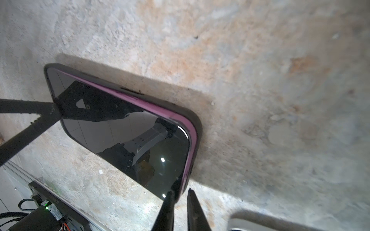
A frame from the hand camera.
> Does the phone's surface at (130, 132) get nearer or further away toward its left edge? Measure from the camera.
further away
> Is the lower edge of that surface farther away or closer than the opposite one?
farther away
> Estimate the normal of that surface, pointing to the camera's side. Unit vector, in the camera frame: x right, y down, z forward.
x=-0.38, y=0.33, z=-0.86
